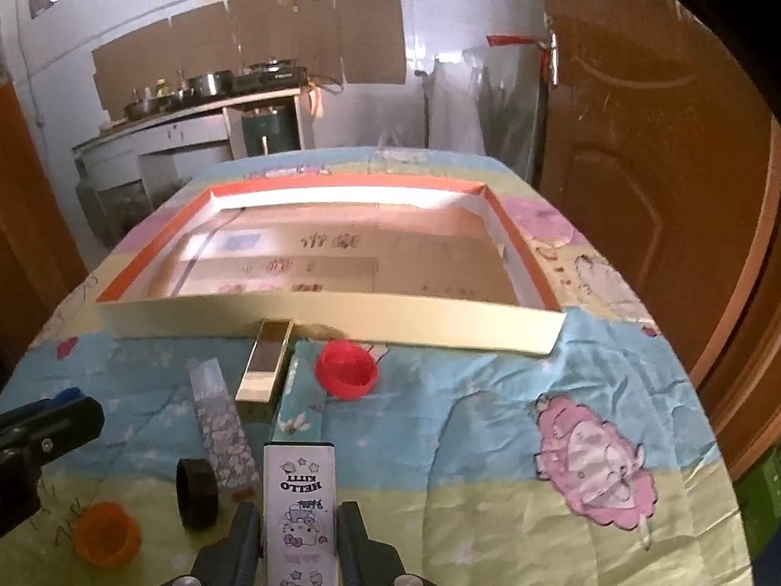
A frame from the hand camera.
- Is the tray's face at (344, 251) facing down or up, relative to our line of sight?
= Up
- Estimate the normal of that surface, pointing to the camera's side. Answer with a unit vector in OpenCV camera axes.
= x=0.05, y=-0.81, z=-0.58
